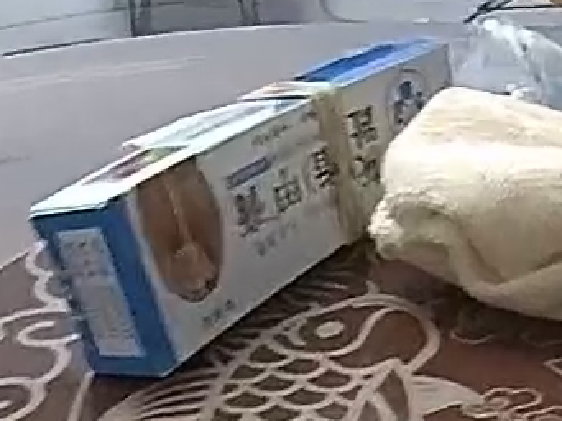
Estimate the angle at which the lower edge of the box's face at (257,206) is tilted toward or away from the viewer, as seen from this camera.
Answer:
5 degrees toward.
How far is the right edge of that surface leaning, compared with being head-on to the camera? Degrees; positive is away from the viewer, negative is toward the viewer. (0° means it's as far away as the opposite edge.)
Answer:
51
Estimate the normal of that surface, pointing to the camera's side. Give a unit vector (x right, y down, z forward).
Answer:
(0.79, -0.05, -0.61)
